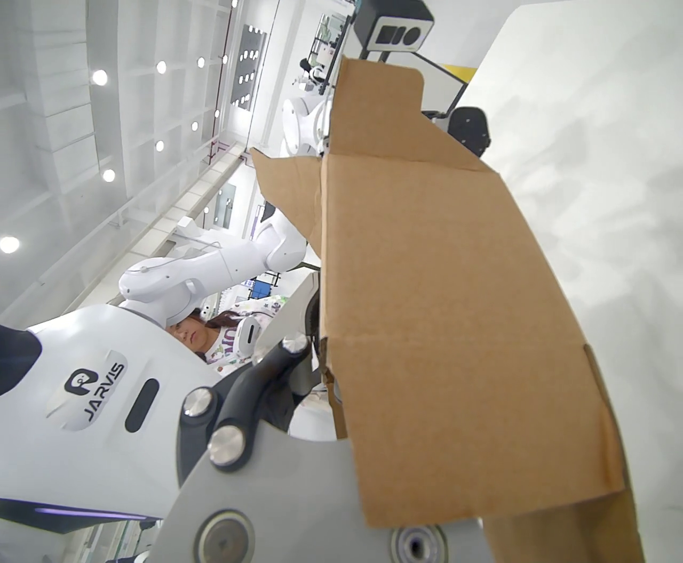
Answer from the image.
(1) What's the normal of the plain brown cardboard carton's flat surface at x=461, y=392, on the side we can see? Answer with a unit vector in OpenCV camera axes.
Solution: x=0.03, y=-0.42, z=-0.91
